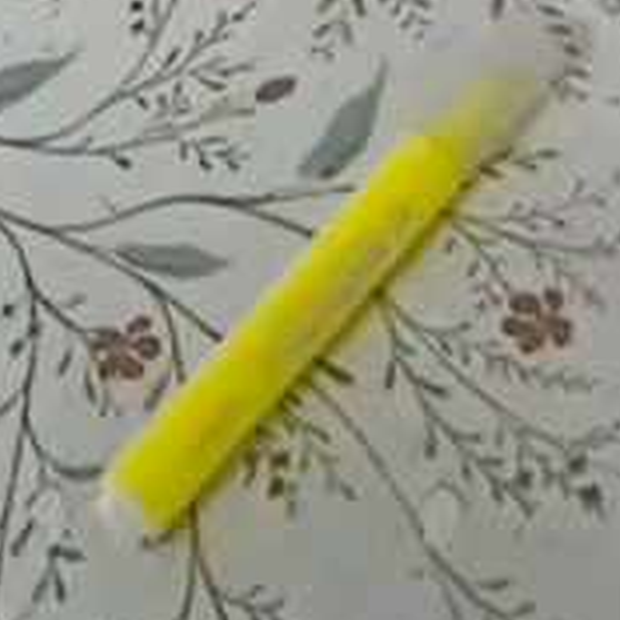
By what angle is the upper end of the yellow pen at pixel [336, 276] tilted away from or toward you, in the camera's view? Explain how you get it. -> Ends: upper [537, 43]; lower [133, 510]
Axis, lower to upper (right, down, forward): (0.66, -0.70, 0.27)
Result: Away from me by 17°.
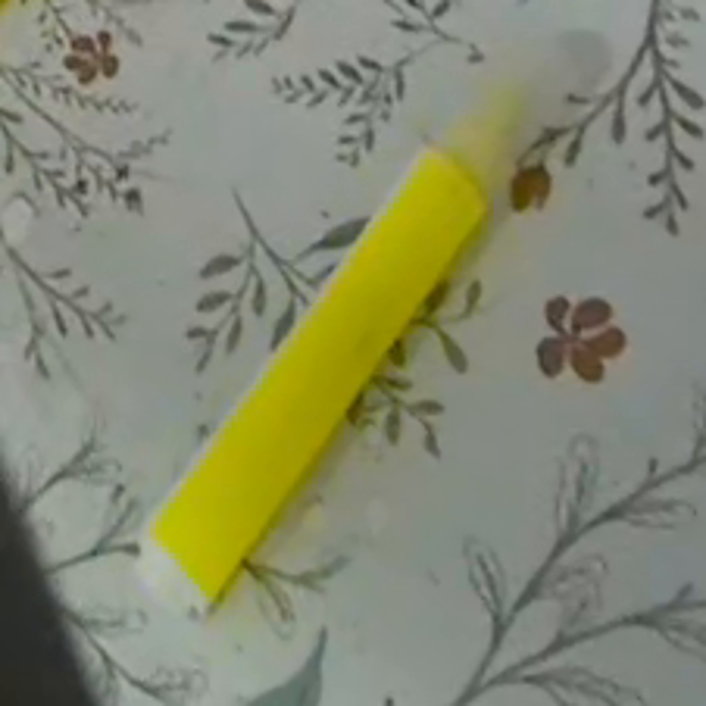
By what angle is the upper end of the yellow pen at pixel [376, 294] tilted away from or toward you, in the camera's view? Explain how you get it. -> Ends: upper [568, 24]; lower [175, 578]
Axis, lower to upper (right, down, forward): (0.62, -0.73, 0.29)
Result: Away from me by 19°.
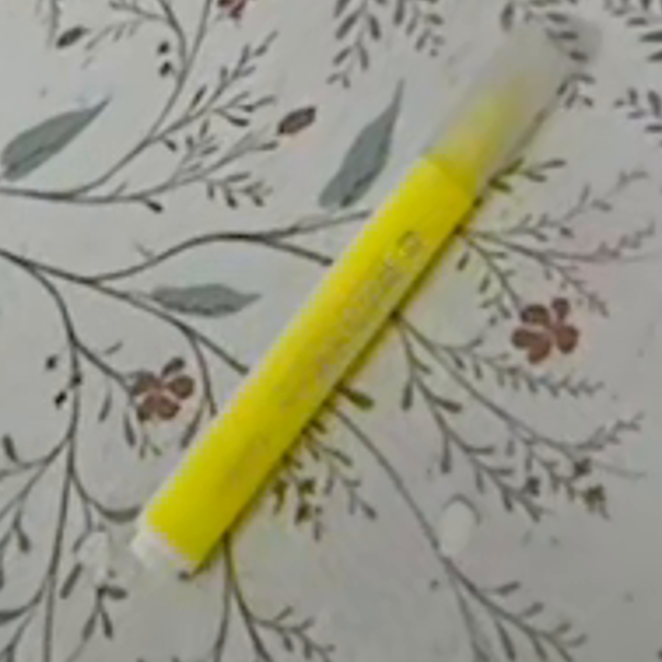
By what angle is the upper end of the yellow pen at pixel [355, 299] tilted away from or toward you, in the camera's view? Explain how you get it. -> Ends: upper [549, 45]; lower [163, 550]
Axis, lower to upper (right, down, forward): (0.62, -0.76, 0.20)
Result: Away from me by 13°.
